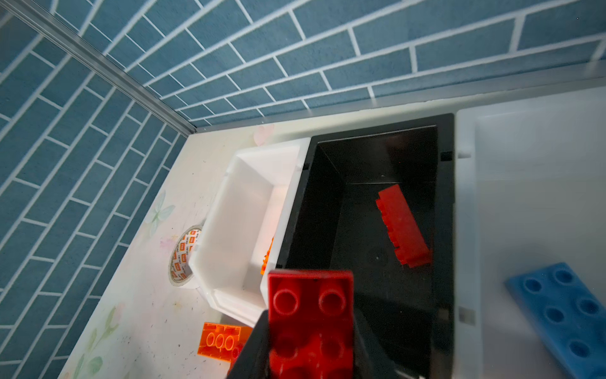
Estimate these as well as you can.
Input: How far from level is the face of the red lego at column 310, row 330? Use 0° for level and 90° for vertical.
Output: 35 degrees
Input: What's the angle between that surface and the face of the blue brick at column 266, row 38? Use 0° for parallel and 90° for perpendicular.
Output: 77 degrees
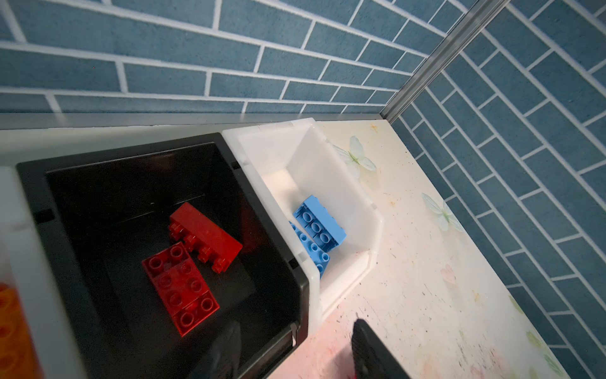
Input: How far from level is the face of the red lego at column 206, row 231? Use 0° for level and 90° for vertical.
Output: 5 degrees
